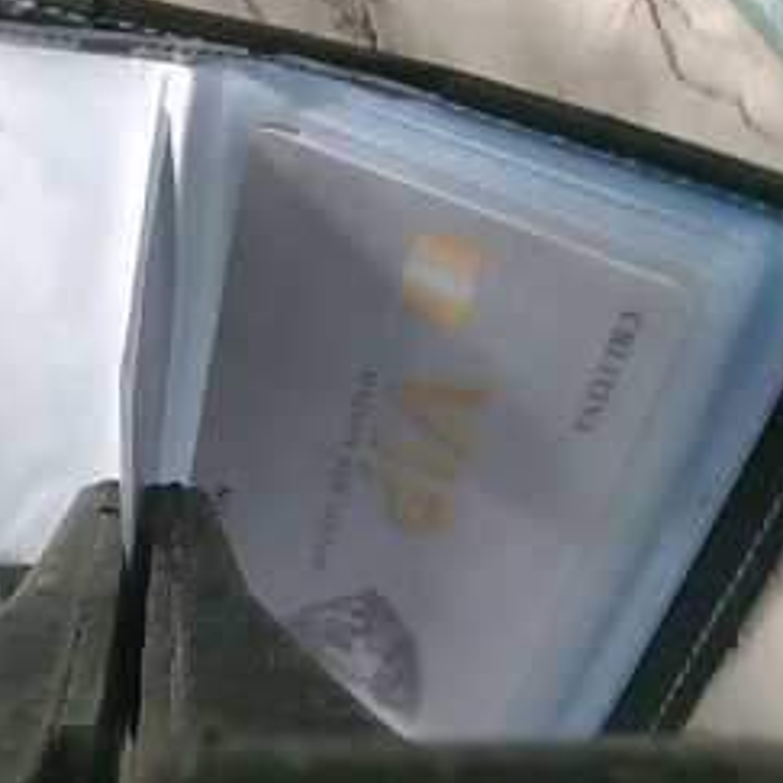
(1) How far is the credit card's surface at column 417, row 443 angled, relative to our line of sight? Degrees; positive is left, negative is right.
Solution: 11
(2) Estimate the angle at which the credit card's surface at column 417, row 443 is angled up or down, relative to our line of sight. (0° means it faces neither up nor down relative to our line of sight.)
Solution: down by 26°
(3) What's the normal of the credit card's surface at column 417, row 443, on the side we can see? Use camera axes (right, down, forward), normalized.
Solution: (-0.18, 0.40, -0.90)
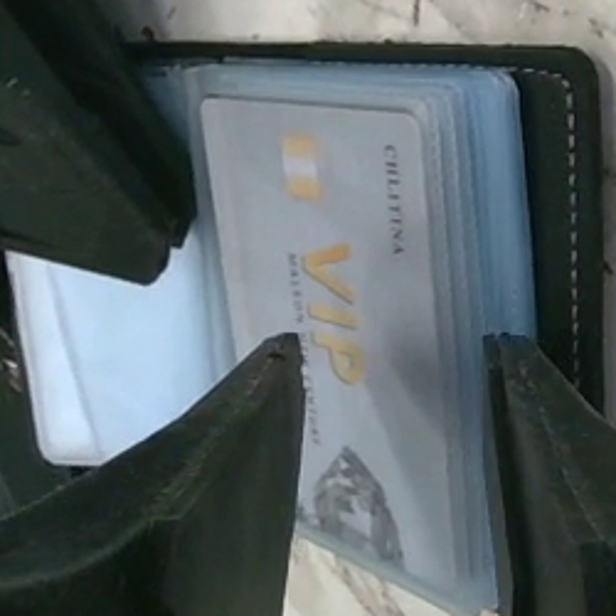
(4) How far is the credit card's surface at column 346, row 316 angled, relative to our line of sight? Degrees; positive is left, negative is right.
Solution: 47
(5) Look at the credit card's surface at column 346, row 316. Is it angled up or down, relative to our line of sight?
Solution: down
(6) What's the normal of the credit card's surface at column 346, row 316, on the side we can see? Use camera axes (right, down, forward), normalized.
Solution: (-0.71, 0.33, -0.62)
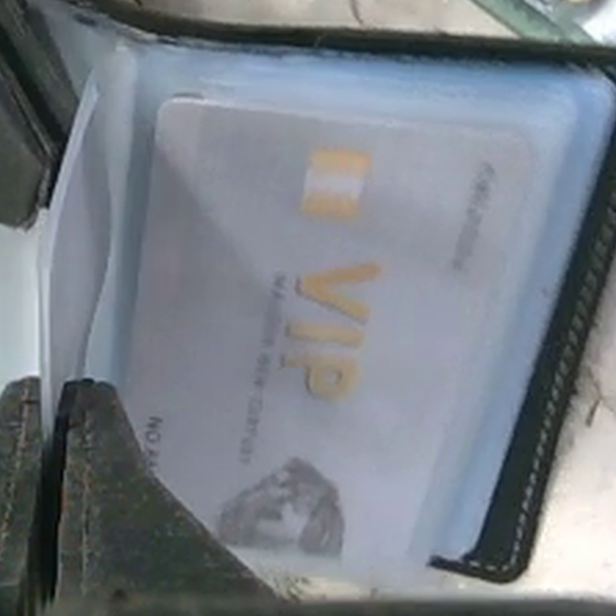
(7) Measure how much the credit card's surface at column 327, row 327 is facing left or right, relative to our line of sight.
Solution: right by 4°
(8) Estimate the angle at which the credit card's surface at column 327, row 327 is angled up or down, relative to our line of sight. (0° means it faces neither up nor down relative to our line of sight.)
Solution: down by 25°
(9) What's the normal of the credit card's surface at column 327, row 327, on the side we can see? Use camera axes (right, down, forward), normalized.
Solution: (0.05, 0.41, -0.91)
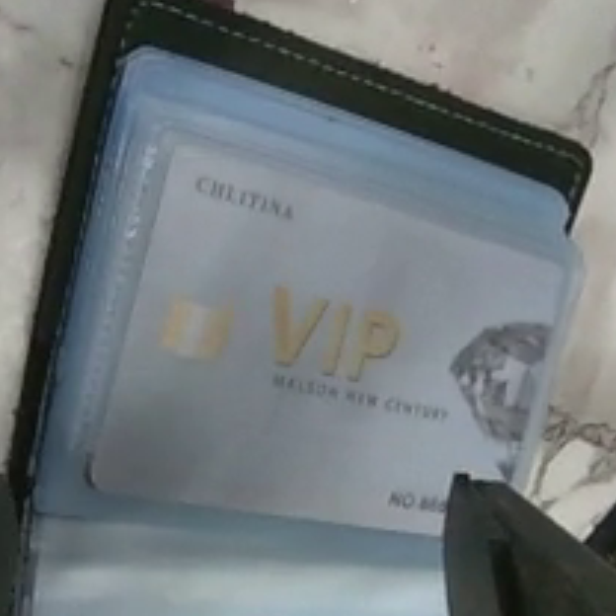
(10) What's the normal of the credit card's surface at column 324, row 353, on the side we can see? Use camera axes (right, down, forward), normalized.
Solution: (0.54, 0.13, -0.83)
